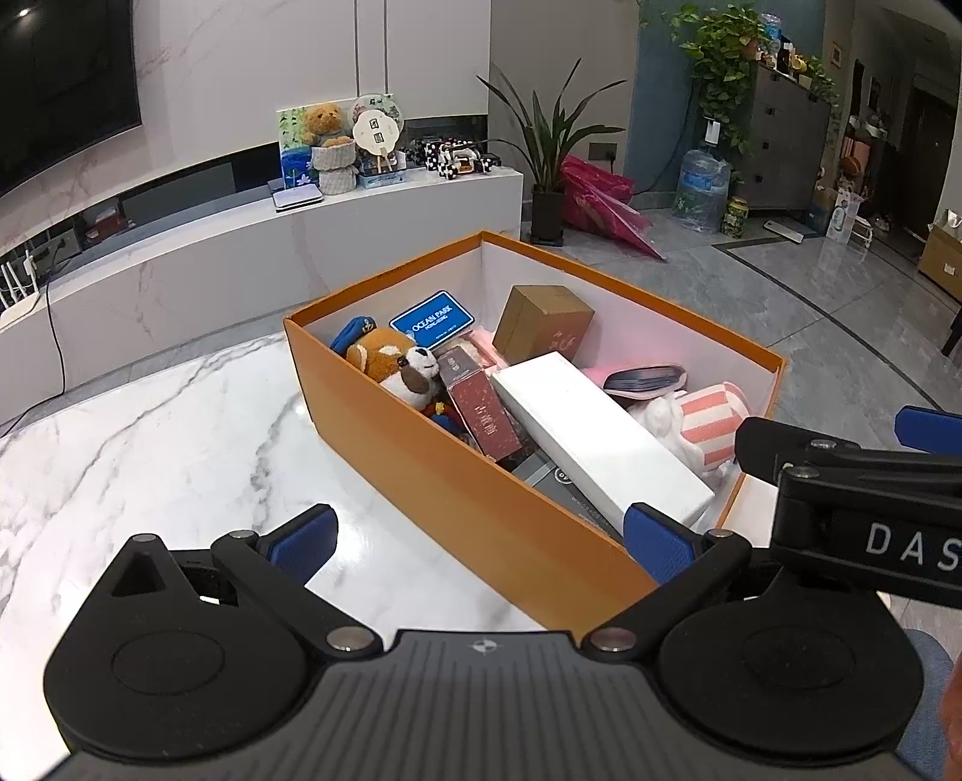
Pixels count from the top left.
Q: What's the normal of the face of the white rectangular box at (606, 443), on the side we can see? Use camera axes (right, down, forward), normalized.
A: x=0.05, y=-0.74, z=-0.67
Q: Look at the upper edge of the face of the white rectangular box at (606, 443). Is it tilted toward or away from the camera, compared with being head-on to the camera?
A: Away
